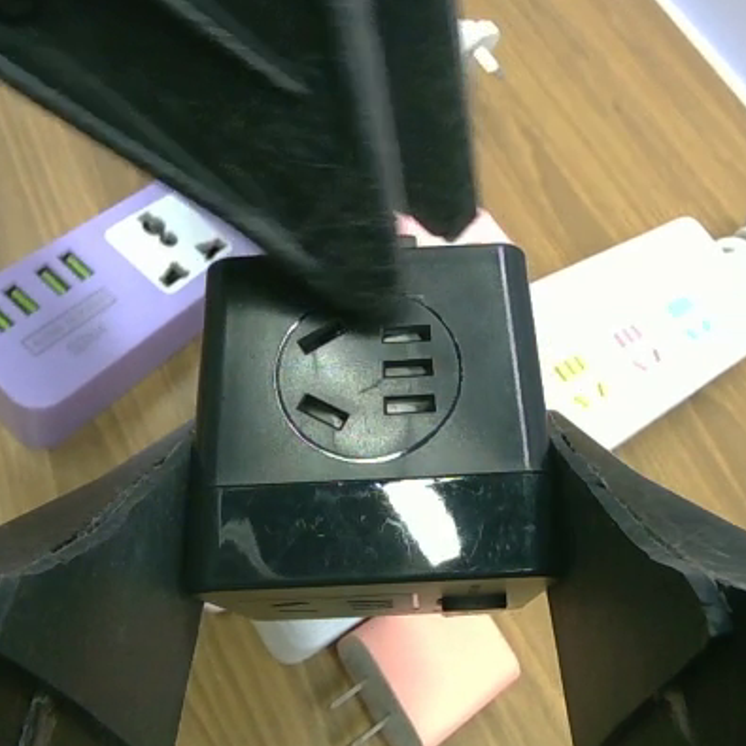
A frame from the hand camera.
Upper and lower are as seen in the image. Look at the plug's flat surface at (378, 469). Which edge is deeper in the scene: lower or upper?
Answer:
Upper.
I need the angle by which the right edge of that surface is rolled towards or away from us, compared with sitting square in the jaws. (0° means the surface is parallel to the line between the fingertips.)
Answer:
0°.
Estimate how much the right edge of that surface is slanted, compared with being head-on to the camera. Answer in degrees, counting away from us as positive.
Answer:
-3
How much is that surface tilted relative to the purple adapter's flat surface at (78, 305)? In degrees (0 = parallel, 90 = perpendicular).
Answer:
23°.
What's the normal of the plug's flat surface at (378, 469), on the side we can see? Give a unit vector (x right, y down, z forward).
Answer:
[-0.05, -0.34, -0.94]
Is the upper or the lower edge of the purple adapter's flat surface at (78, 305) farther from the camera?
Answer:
Upper.
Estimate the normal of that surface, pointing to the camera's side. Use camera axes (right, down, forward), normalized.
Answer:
[0.33, -0.44, -0.83]
